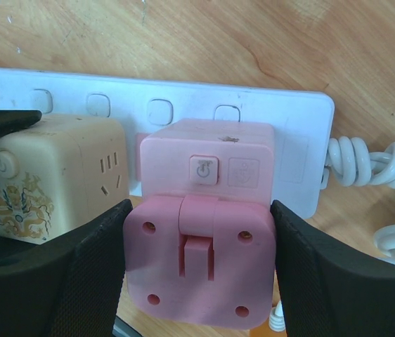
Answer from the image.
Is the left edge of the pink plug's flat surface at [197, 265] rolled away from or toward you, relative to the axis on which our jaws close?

Away from me

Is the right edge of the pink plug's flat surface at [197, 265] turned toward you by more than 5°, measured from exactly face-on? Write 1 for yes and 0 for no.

1

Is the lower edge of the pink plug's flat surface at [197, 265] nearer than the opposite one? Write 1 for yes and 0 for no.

0

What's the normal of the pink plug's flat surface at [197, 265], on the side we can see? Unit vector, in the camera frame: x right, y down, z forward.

(-0.21, 0.25, -0.94)

